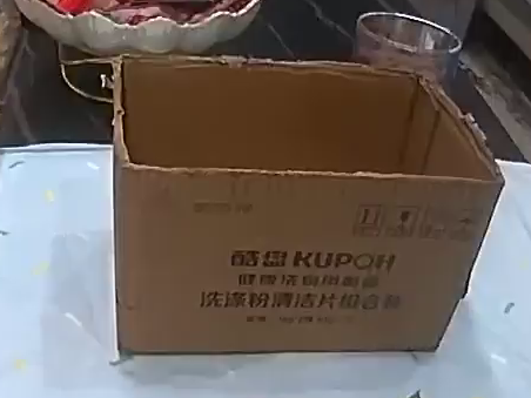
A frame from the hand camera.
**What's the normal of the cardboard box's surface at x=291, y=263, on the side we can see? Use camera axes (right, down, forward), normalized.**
[0.14, 0.60, -0.79]

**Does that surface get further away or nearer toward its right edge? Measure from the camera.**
Further away

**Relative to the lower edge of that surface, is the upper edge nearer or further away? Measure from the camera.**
Nearer

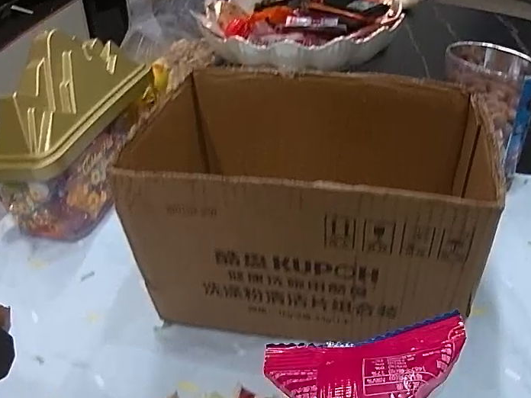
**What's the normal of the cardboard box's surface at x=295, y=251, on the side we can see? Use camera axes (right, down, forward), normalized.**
[-0.26, 0.63, -0.73]

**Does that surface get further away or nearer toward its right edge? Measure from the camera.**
Nearer

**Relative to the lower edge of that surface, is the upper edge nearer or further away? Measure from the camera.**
Nearer

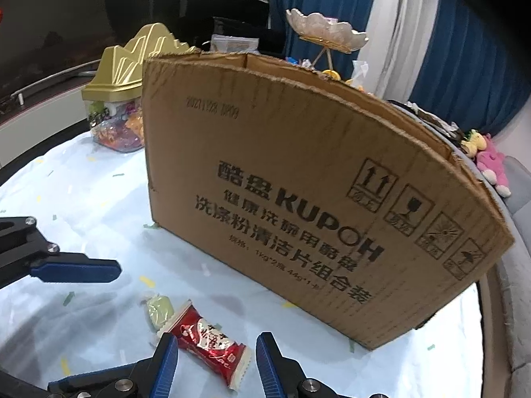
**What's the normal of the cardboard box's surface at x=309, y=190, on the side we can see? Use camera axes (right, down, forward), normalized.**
[-0.43, 0.48, -0.77]

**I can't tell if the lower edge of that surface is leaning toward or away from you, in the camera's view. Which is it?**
Away

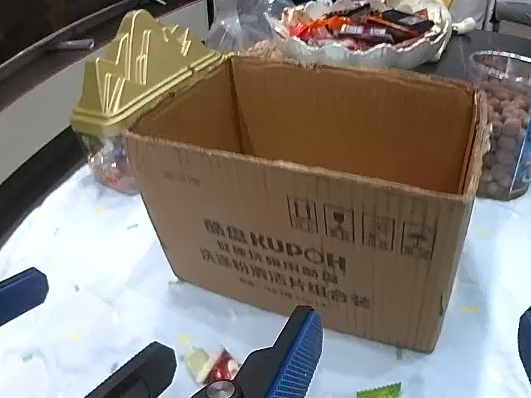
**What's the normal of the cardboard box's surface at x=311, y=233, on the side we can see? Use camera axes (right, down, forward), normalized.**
[-0.48, 0.61, -0.63]

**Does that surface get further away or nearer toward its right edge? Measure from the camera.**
Nearer

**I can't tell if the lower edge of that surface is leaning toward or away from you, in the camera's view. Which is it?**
Away

